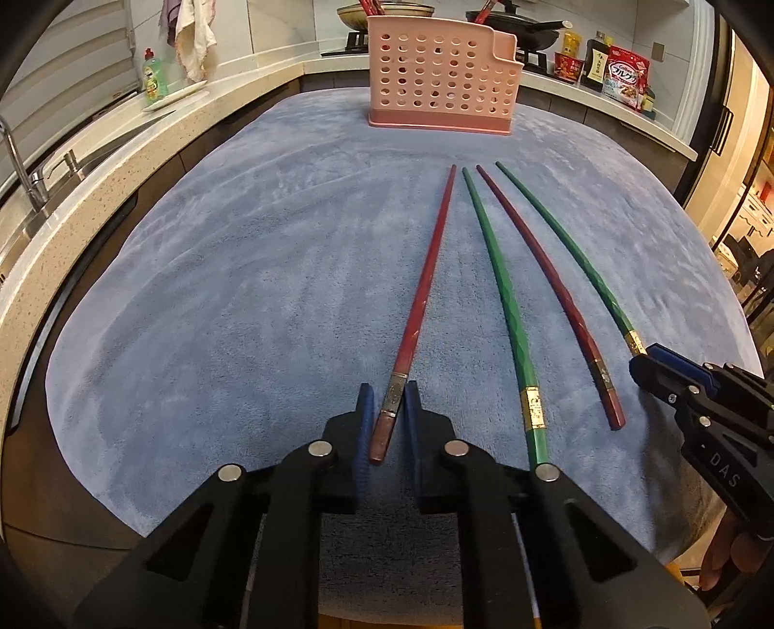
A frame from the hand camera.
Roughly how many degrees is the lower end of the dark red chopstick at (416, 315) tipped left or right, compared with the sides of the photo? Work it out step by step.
Ends: lower (373, 464); upper (454, 164)
Result: 15° left

